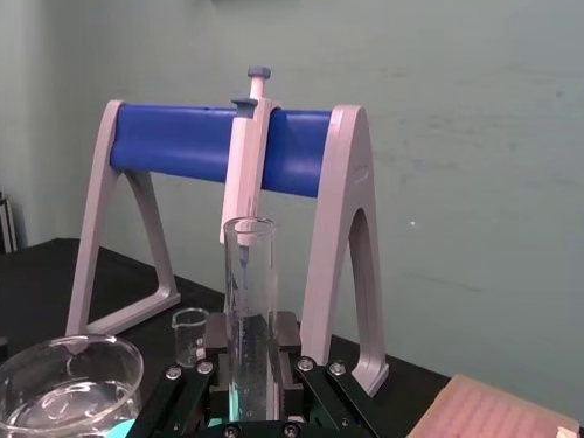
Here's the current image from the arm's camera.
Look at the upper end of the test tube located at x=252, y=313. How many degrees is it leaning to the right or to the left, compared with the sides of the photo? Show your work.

Ends: upper x=250, y=217; lower x=256, y=420
Result: 2 degrees left

